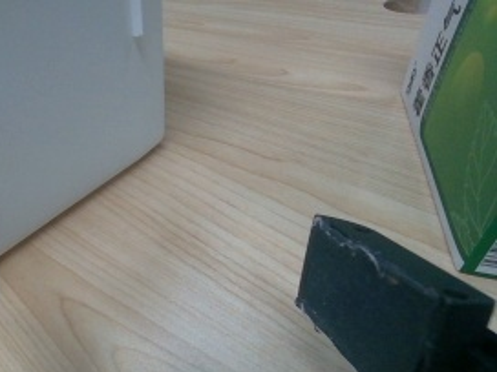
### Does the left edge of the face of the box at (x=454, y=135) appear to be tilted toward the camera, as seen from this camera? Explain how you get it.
Normal (right, down, forward): (-0.99, -0.10, 0.04)
Result: no

